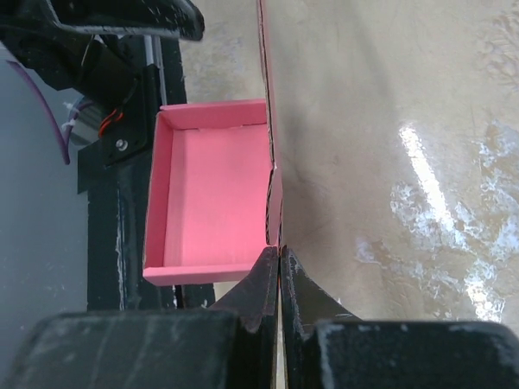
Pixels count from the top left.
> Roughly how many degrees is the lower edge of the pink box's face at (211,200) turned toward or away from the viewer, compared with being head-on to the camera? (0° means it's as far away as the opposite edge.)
29 deg toward
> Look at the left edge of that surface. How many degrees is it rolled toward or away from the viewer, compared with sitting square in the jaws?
1 deg toward
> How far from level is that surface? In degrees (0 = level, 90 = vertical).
23 deg
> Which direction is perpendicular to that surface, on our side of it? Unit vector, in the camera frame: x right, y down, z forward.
x=-0.05, y=-0.49, z=-0.87
